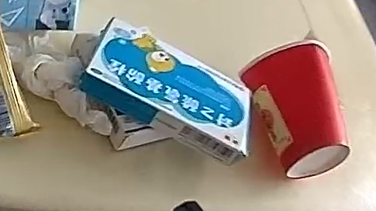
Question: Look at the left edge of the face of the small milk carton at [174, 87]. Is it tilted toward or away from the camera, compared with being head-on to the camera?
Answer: toward

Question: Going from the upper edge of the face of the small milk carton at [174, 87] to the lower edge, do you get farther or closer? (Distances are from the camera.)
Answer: closer

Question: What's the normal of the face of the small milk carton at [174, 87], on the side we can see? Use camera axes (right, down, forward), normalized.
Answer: x=0.42, y=-0.59, z=-0.69

